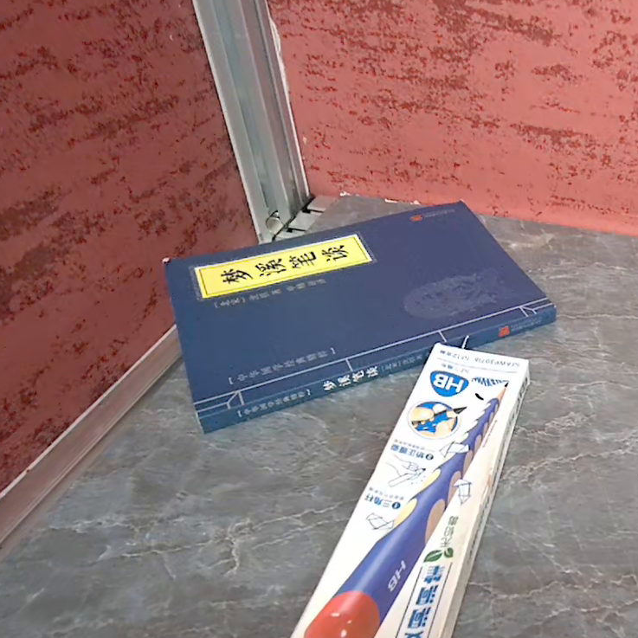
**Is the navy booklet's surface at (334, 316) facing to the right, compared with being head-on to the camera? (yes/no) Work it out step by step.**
Normal (right, down, forward): (-0.17, -0.79, -0.59)
Result: No.

